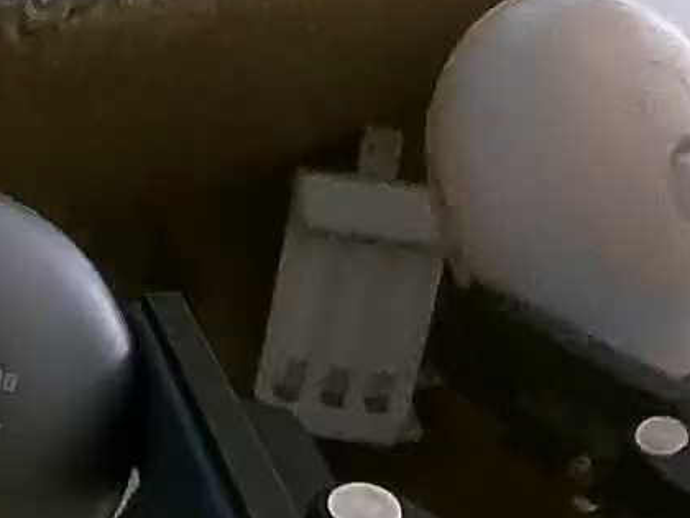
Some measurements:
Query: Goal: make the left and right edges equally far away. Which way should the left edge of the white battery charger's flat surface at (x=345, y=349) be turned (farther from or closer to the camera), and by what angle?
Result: Turn it 8 deg farther from the camera.
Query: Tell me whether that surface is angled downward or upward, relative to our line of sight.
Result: Down.
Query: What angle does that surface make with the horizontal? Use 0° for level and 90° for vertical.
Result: 36 deg.
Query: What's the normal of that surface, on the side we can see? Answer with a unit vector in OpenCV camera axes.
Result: (0.13, 0.15, -0.98)
